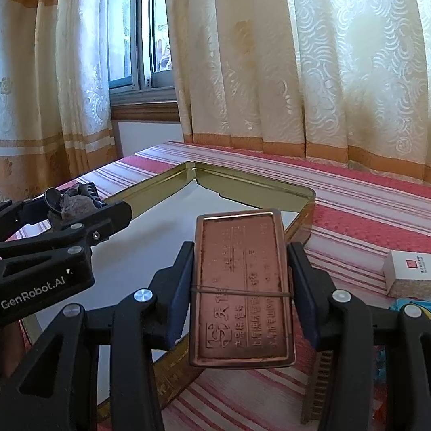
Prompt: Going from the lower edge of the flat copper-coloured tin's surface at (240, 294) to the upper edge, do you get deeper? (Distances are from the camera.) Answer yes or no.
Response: yes

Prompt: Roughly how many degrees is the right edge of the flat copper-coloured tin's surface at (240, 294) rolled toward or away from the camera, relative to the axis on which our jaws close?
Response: 6 degrees toward the camera

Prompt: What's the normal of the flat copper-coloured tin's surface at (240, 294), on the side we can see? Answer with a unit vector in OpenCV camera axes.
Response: (-0.18, -0.58, -0.80)

